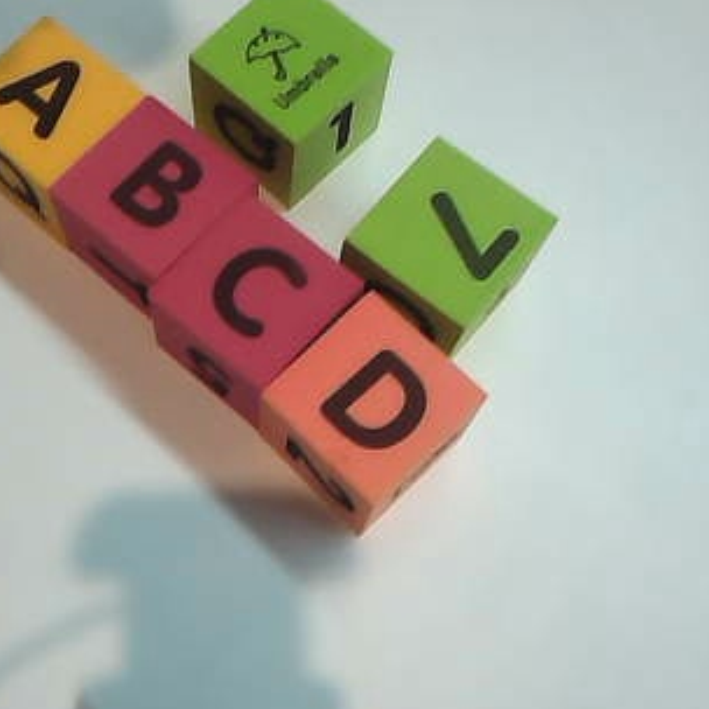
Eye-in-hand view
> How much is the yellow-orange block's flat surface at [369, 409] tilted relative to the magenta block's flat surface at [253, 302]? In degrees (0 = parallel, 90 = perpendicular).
0°
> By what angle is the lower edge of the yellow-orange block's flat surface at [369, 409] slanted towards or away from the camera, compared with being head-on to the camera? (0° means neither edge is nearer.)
16° towards
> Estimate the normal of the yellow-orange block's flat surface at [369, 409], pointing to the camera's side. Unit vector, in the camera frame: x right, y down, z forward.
[0.09, -0.33, -0.94]
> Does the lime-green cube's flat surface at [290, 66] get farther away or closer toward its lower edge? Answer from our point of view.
closer
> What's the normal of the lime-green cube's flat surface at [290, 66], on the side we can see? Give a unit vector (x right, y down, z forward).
[0.09, -0.32, -0.94]
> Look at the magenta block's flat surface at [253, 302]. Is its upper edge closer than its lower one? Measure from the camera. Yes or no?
no
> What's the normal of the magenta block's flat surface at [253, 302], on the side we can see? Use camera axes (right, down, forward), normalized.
[0.09, -0.33, -0.94]
